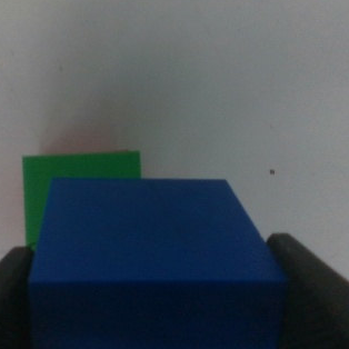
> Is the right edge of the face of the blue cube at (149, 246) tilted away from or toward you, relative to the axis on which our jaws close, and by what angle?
away by 5 degrees
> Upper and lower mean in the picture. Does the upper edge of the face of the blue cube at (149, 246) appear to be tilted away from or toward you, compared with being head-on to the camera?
away
